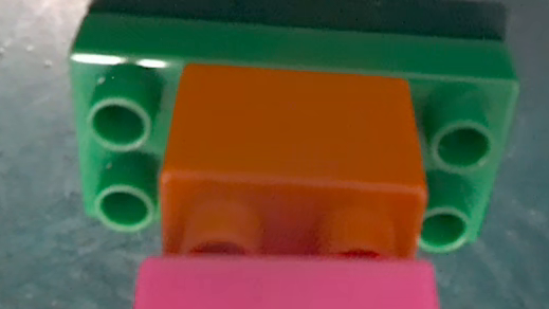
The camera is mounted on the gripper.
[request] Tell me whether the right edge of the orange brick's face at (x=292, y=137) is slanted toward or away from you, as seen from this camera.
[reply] away
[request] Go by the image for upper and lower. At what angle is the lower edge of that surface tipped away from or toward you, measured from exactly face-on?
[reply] 47 deg toward
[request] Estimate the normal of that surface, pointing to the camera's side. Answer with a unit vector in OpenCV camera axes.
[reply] [0.09, -0.71, -0.70]
